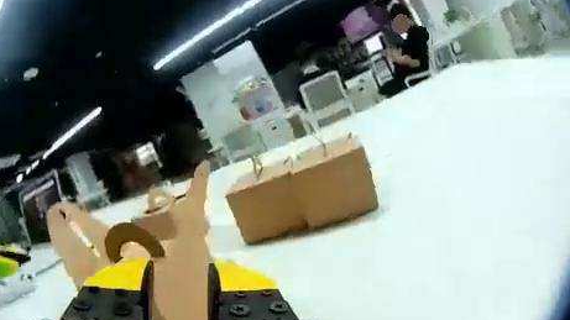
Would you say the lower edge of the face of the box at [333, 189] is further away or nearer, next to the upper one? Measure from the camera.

further away

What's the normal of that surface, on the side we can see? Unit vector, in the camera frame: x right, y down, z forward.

x=-0.14, y=0.25, z=-0.96

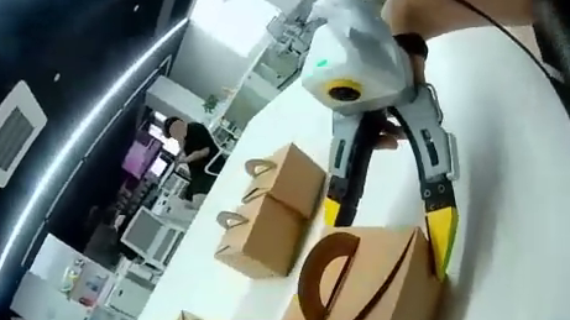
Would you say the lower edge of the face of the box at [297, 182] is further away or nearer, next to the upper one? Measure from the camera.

nearer

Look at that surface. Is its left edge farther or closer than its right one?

closer

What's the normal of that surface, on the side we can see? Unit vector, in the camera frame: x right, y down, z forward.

x=0.56, y=-0.30, z=-0.77

